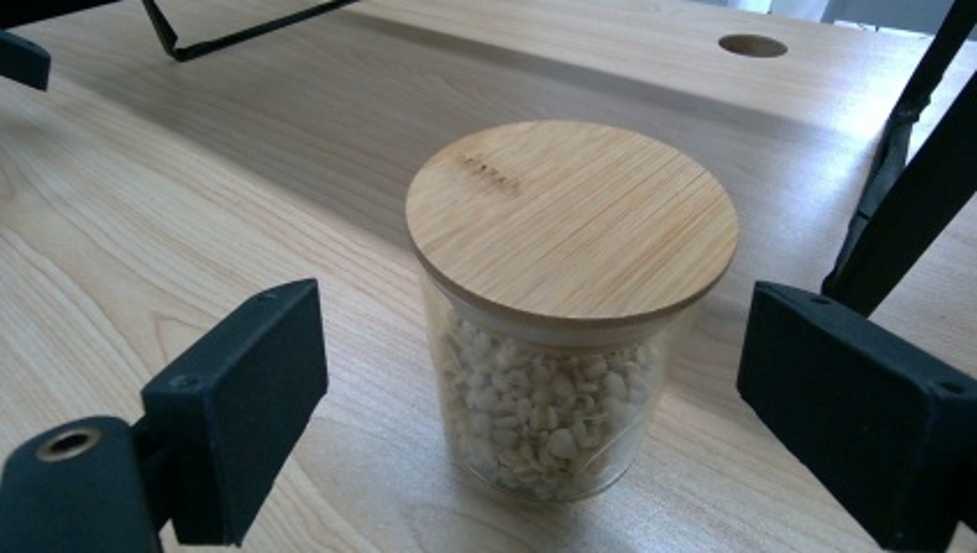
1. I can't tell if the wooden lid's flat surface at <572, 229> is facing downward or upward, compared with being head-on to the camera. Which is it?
Upward
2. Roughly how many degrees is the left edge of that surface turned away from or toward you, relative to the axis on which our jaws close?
1 degree away from me
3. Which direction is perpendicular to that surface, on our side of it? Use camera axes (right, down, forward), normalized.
[-0.01, -0.71, -0.70]
